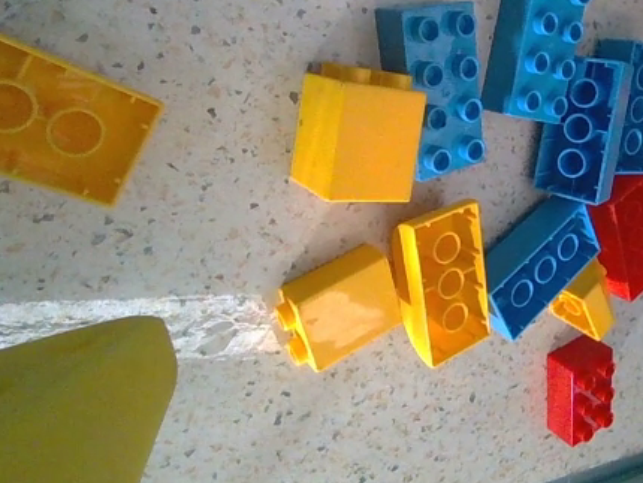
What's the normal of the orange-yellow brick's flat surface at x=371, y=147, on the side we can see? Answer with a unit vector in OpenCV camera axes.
[0.40, 0.31, -0.86]

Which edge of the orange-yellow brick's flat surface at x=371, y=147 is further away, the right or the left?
right

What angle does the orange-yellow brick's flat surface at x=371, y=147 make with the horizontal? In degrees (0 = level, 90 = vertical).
1 degree

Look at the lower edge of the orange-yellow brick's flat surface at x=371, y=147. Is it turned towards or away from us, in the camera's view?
away

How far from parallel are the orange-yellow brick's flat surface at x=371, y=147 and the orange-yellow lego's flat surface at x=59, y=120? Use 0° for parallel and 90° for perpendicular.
3 degrees

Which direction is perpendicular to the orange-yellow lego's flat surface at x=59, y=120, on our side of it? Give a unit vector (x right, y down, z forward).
[0.38, 0.28, -0.88]

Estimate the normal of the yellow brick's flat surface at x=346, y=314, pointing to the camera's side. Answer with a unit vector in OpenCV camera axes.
[0.40, 0.32, -0.86]

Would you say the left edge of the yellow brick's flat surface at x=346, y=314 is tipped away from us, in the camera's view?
no

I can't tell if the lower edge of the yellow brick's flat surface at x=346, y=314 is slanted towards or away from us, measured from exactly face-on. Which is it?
away

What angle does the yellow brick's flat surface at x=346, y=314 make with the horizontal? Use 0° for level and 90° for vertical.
1 degree

